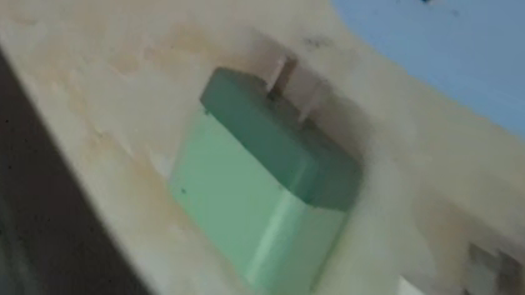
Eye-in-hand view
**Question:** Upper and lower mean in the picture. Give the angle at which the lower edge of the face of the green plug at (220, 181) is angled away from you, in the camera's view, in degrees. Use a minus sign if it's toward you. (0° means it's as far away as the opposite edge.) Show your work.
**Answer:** Normal (right, down, forward): x=-0.59, y=-0.03, z=-0.81
Result: -1

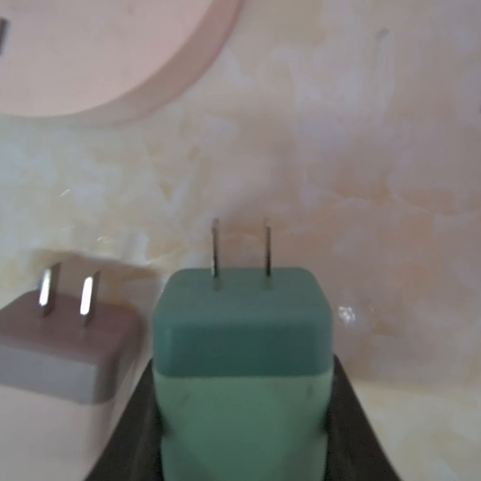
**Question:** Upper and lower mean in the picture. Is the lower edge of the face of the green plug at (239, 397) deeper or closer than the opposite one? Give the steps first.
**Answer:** Normal (right, down, forward): x=0.00, y=0.26, z=-0.97
Result: Deeper.

